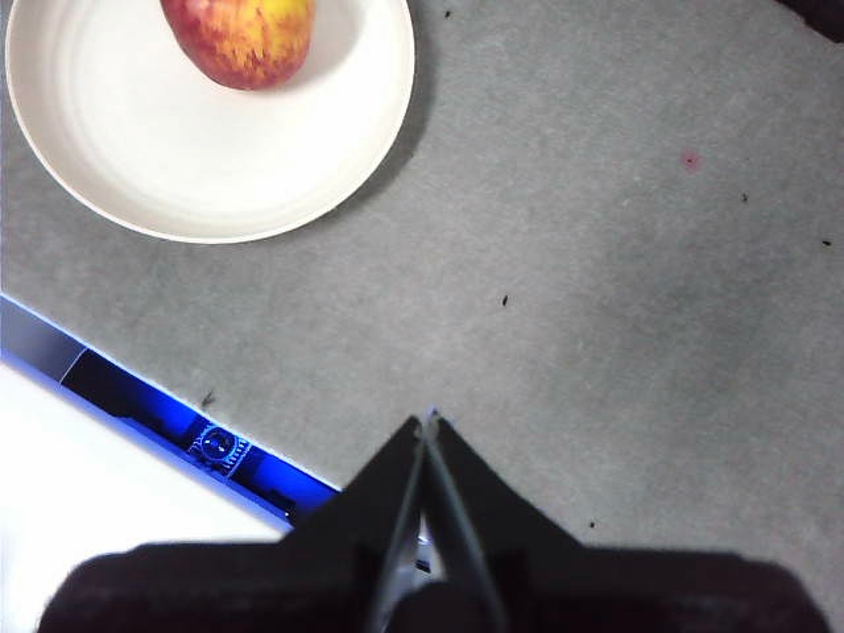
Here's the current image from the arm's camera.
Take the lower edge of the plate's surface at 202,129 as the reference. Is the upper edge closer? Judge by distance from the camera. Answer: no
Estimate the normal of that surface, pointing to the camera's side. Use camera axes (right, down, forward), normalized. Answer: [0.07, -0.11, -0.99]
